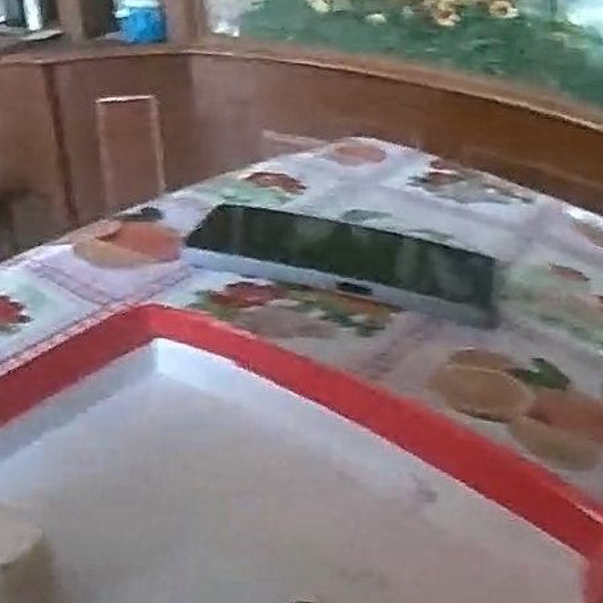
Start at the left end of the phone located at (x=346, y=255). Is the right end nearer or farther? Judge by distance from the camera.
nearer
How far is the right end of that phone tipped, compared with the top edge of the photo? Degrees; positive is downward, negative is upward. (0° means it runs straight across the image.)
13
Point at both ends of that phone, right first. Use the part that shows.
(x=502, y=297) and (x=186, y=224)
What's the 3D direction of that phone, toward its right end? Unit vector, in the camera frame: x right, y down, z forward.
(0.95, 0.20, -0.22)
